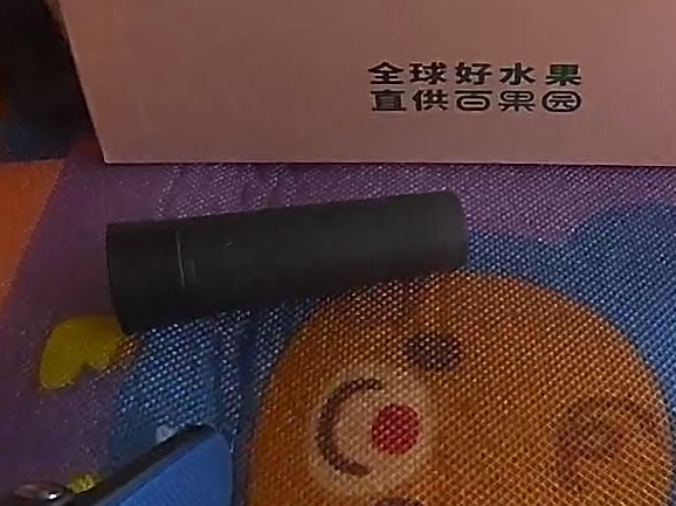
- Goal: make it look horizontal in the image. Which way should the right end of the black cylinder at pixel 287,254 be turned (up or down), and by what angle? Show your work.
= Ends: right 466,226; left 109,282
Result: turn it 9° down
